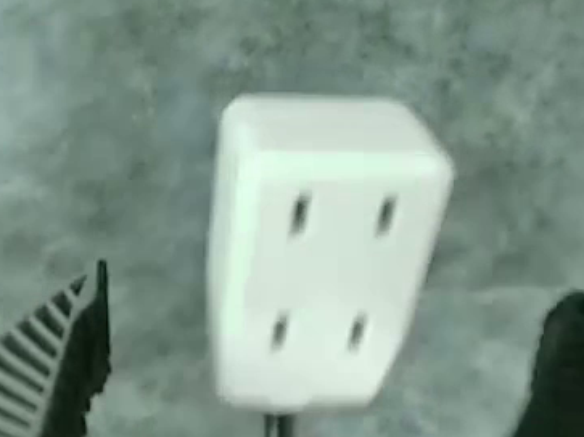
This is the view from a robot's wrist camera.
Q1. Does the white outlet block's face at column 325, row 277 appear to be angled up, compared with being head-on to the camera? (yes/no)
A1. No

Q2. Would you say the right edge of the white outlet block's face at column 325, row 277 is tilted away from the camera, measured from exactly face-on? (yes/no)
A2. Yes

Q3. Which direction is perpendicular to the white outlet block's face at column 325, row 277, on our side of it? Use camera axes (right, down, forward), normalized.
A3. (0.20, 0.55, -0.81)

